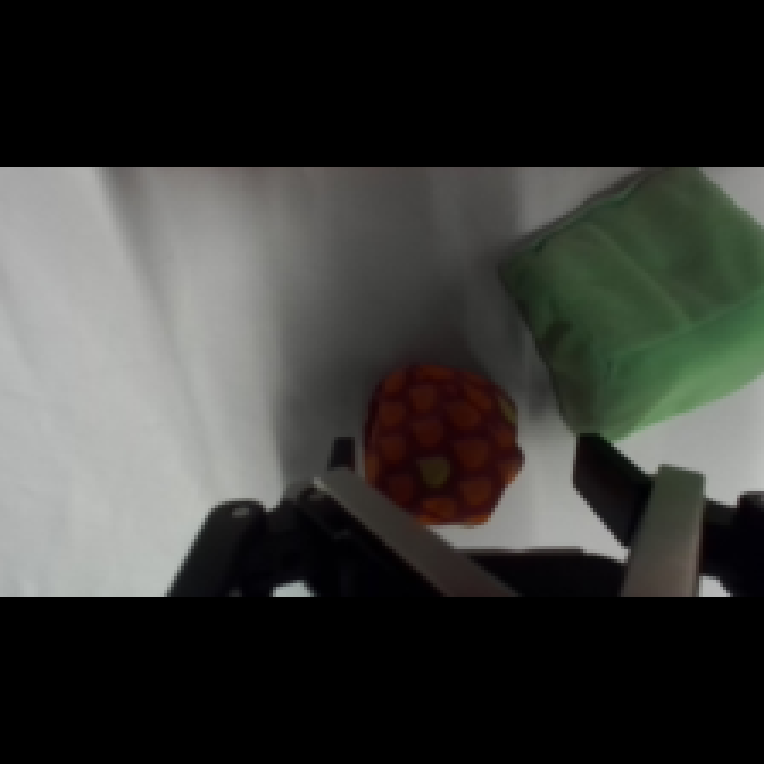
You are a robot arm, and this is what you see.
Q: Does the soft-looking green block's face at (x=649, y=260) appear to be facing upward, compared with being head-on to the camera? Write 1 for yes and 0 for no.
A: 1
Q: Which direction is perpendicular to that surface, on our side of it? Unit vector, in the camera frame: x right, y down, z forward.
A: x=-0.24, y=-0.33, z=-0.91
